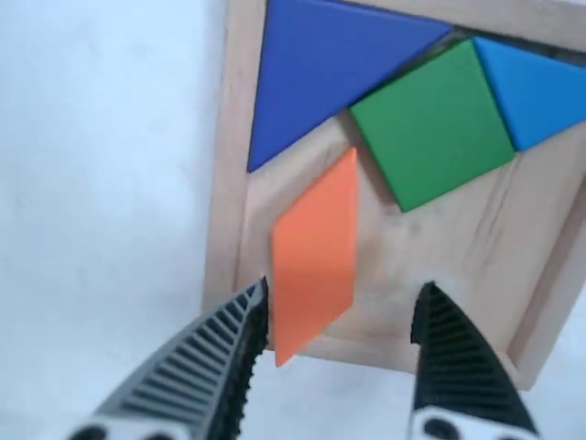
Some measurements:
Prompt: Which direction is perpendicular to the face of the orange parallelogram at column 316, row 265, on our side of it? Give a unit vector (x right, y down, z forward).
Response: (-0.04, 0.31, -0.95)

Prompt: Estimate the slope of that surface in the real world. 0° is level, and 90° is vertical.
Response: 4 degrees

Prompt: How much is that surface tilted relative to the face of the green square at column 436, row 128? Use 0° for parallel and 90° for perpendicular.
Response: 6 degrees

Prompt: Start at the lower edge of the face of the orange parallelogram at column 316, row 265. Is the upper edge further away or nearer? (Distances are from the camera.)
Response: Nearer

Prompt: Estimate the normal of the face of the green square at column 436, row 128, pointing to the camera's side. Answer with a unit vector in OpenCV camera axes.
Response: (-0.04, 0.41, -0.91)

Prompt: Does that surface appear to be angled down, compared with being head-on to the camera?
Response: Yes

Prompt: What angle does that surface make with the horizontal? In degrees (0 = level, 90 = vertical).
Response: 2 degrees

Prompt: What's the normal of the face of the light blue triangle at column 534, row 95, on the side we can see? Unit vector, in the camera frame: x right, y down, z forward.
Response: (-0.06, 0.39, -0.92)

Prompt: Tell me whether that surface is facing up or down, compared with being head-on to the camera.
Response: Down

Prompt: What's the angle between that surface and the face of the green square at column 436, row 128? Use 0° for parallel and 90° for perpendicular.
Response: 2 degrees

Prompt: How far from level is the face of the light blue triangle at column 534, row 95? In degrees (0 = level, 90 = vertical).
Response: 2 degrees

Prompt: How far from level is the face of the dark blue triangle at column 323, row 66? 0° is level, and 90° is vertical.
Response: 2 degrees

